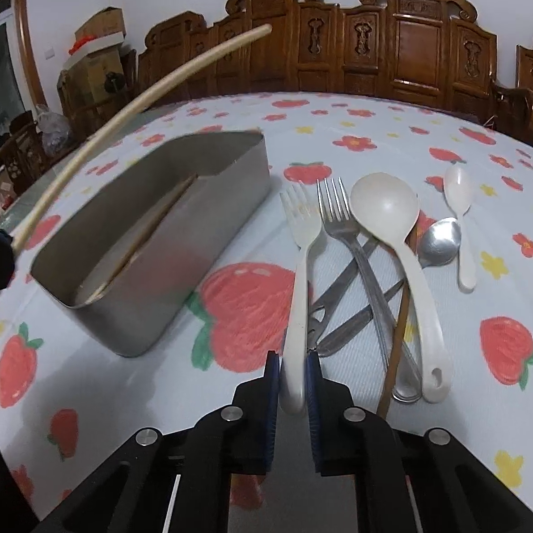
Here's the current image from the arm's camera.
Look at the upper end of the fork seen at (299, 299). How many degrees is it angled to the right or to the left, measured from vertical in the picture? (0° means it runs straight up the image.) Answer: to the right by 5 degrees
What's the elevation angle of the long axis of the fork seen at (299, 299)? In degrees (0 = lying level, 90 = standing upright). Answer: 5 degrees
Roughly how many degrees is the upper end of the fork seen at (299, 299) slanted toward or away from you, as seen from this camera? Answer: away from me by 50 degrees
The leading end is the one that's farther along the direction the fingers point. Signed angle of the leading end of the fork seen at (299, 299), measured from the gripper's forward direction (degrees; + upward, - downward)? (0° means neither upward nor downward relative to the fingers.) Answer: 33
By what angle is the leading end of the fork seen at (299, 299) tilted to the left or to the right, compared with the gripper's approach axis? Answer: to the right by 5 degrees
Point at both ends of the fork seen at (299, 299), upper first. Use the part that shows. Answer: (307, 184) and (289, 414)
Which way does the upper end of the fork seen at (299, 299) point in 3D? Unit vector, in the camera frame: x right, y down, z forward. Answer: x=0.14, y=-0.67, z=0.73
